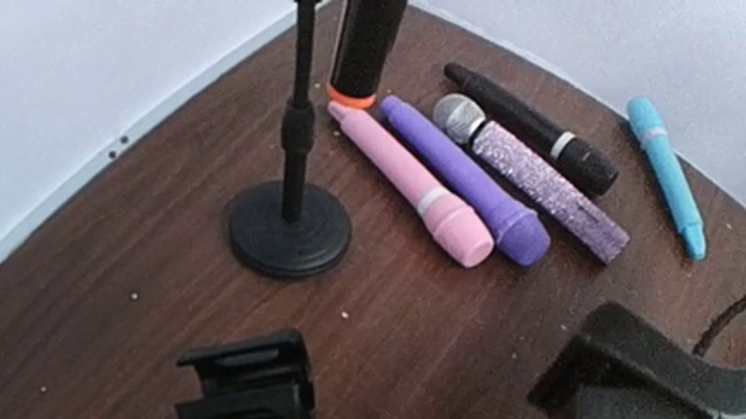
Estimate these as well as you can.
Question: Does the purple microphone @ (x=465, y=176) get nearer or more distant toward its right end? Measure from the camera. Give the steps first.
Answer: Ends: right (x=542, y=257); left (x=383, y=100)
Axis, left to right (right, down, forward): (0.54, 0.62, -0.57)
Result: nearer

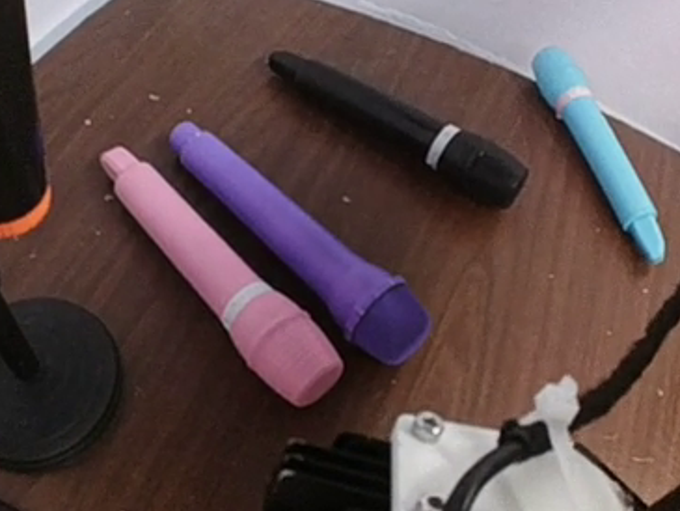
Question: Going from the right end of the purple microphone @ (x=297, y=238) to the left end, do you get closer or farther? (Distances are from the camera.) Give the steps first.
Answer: Ends: left (x=173, y=130); right (x=419, y=348)
Axis, right to left (right, down, forward): (-0.68, -0.60, 0.42)
Result: farther

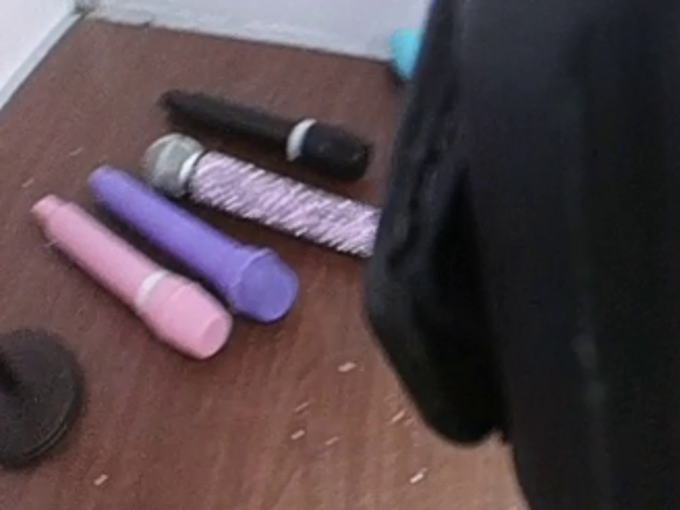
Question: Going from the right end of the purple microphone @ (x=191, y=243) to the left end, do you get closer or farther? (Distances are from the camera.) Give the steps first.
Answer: Ends: left (x=91, y=174); right (x=292, y=307)
Axis, right to left (right, down, forward): (-0.78, -0.40, 0.48)
Result: farther

